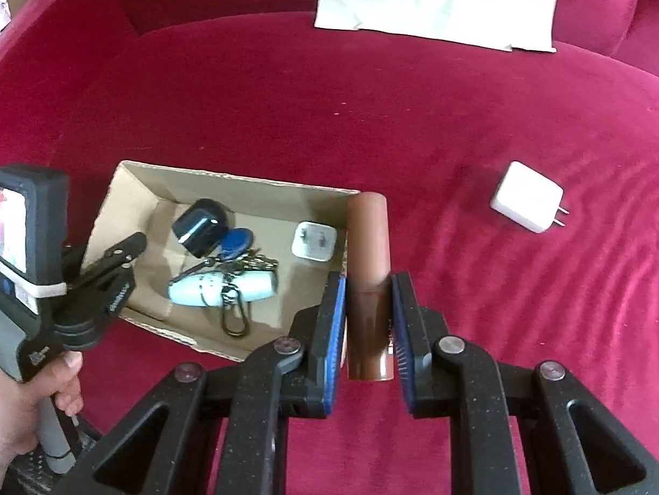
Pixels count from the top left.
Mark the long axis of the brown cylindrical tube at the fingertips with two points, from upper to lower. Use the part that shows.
(366, 192) and (370, 380)
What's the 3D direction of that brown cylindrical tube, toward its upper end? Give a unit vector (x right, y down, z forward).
[0.02, -0.95, 0.31]
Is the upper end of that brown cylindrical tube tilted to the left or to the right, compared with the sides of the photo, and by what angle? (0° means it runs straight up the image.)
left by 1°
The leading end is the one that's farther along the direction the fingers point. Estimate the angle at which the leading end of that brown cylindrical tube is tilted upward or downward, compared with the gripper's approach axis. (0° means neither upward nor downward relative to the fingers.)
up by 48°
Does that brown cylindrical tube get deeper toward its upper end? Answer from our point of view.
yes
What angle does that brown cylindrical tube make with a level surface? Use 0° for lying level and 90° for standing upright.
3°
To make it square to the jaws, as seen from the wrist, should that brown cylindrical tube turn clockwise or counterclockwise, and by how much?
turn it CW by 2°
